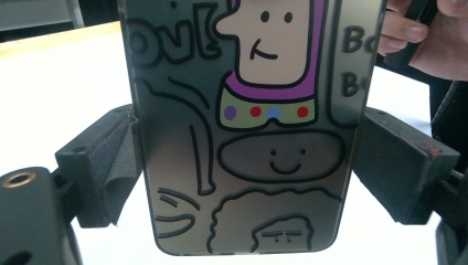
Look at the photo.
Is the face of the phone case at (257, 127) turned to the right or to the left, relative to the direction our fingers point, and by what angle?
Right by 4°
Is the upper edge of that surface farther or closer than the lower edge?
Closer
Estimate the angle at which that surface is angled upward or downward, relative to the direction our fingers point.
Down by 5°
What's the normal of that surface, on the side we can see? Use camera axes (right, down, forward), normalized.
x=0.07, y=0.39, z=-0.92
